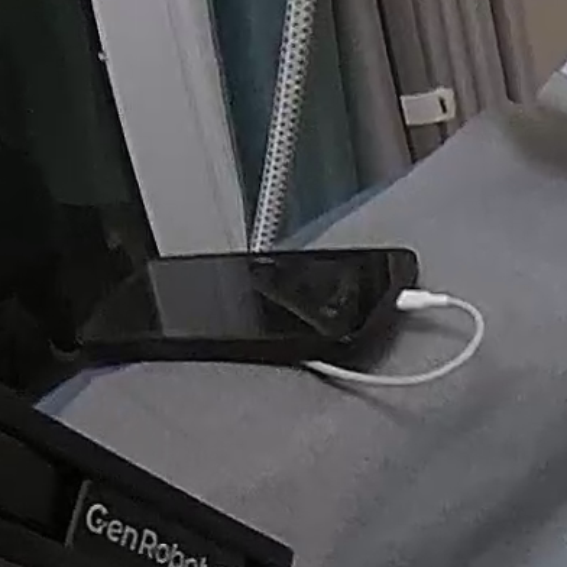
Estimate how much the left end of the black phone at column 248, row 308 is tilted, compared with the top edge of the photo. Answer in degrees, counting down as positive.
4
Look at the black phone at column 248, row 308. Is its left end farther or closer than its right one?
Farther
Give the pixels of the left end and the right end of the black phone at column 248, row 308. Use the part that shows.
column 79, row 321 and column 419, row 299
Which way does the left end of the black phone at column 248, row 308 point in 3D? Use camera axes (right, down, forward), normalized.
[-0.90, 0.04, 0.42]
